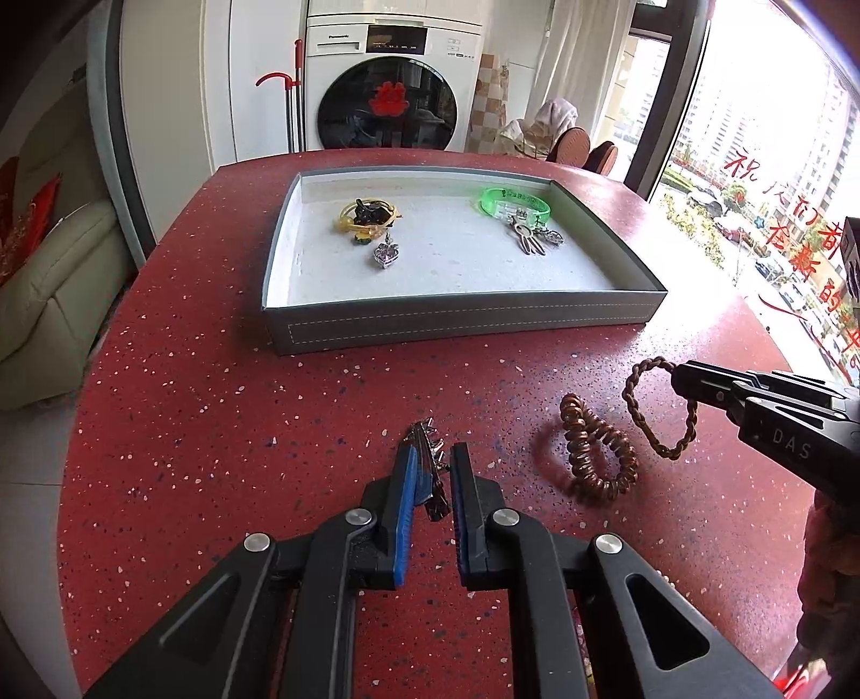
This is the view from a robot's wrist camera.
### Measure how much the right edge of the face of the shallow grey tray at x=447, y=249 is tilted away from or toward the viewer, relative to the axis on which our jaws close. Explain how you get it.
Normal (right, down, forward): [0.10, -0.63, -0.77]
Line between the fingertips: [1.00, 0.01, 0.00]
Result: 6° away

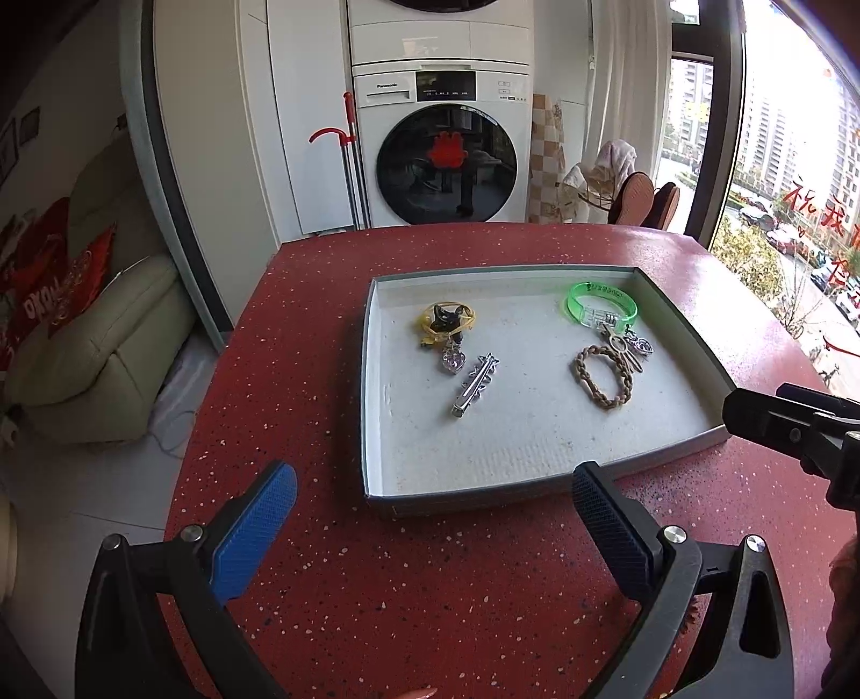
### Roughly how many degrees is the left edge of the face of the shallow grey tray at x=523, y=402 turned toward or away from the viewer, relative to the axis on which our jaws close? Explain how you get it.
Normal (right, down, forward): [-0.06, -0.72, -0.70]
Line between the fingertips: [1.00, 0.01, 0.00]
Result: 4° away

